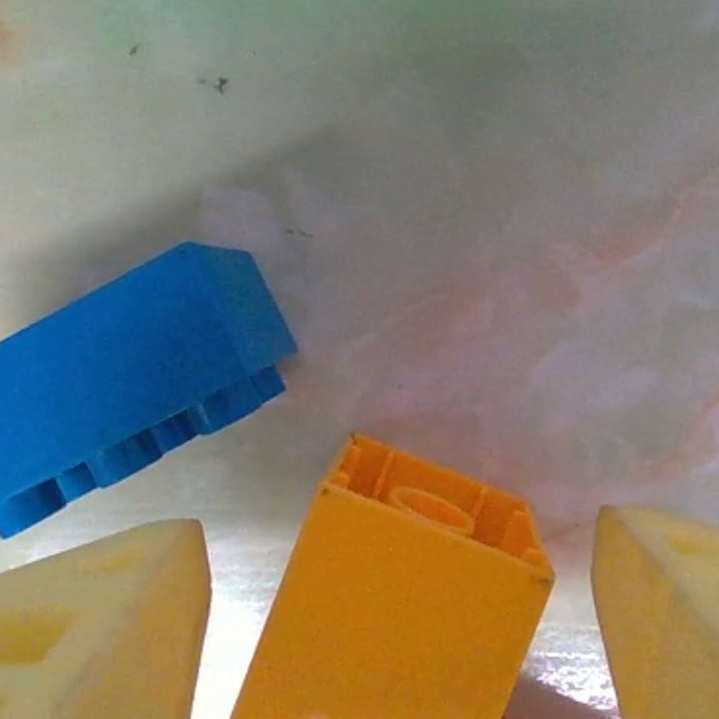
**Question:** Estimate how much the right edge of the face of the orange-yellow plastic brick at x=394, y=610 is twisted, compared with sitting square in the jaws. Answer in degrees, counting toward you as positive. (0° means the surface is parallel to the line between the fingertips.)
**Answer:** 2

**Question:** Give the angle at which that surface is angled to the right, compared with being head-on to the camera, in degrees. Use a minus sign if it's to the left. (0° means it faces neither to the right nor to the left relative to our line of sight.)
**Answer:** -3

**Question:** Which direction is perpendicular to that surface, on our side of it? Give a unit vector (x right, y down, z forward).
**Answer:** [-0.09, 0.06, -0.99]

